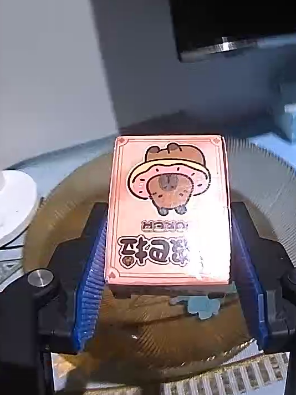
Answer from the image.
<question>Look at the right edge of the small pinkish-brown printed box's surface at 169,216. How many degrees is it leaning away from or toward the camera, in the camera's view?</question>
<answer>2 degrees toward the camera.</answer>
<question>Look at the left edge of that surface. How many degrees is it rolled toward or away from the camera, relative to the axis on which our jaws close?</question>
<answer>3 degrees away from the camera.</answer>
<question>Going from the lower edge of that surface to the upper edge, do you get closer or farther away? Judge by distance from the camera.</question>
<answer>Farther away.</answer>
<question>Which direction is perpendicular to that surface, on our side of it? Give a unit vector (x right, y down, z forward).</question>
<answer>(-0.10, -0.37, -0.93)</answer>
